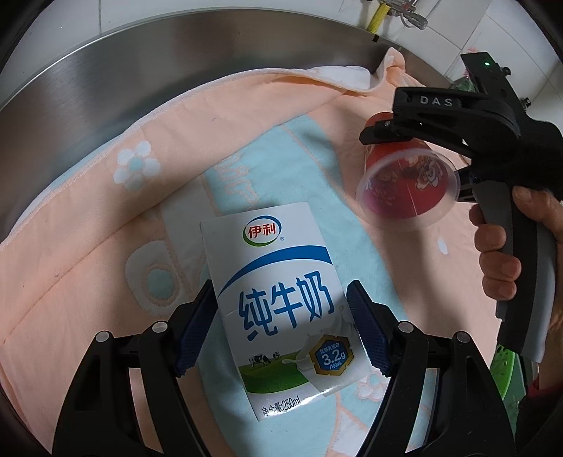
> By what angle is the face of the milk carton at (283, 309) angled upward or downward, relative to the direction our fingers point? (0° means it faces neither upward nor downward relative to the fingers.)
upward by 39 degrees
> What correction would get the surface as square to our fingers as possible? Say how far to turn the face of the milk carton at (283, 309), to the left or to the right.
turn it to the left by 11 degrees
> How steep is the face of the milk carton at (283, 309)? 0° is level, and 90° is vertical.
5 degrees
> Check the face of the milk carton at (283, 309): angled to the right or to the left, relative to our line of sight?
to the right
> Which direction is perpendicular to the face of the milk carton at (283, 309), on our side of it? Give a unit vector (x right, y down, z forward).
(0.15, -0.39, -0.91)
